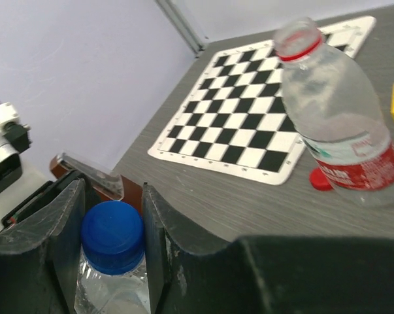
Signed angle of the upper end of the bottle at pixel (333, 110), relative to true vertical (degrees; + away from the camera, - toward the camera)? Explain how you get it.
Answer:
Ends: upper (292, 22); lower (377, 206)
Axis, lower to upper (right, down, forward): x=-0.51, y=-0.69, z=-0.52
Up: x=-0.53, y=-0.58, z=-0.62
Result: 9
